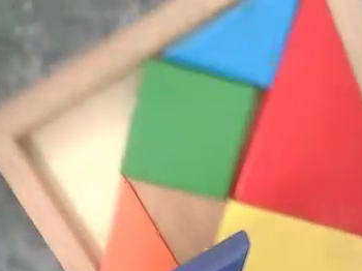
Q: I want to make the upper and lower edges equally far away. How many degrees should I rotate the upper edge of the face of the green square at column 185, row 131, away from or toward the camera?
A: Turn it away from the camera by 3 deg.
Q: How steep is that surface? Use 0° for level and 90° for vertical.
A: 3 deg.
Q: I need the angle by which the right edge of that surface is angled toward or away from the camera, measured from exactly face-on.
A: Away from the camera by 5 deg.
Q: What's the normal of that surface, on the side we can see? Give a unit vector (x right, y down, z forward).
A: (0.08, 0.05, -1.00)
